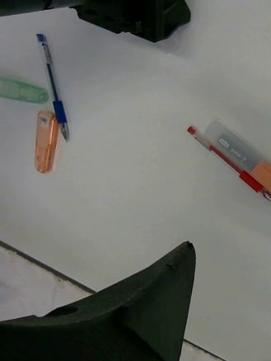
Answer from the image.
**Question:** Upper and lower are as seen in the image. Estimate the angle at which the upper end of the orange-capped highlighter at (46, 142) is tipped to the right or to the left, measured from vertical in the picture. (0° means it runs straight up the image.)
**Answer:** to the right by 6°

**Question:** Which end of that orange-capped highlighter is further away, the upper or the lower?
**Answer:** the lower end

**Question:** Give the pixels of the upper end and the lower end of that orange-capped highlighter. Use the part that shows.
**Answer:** (49, 111) and (42, 172)

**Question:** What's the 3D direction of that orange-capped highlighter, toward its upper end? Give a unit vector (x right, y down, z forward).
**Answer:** (0.18, -0.92, -0.34)

